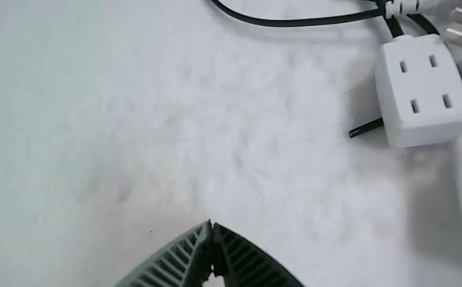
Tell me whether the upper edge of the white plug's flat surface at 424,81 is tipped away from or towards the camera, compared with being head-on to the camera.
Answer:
Away
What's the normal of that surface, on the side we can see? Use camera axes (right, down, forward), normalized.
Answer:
(-0.26, -0.43, -0.86)
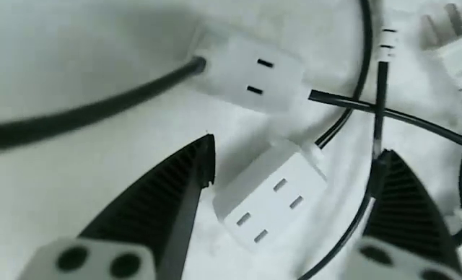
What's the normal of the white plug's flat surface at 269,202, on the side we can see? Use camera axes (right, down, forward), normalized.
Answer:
(0.20, 0.26, -0.95)
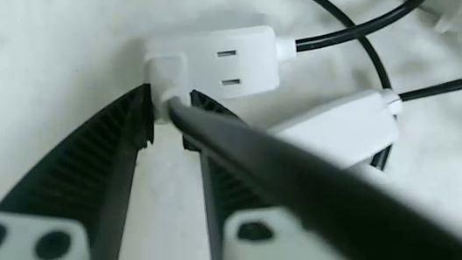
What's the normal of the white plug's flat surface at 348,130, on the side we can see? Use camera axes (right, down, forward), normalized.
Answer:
(0.07, -0.03, -1.00)
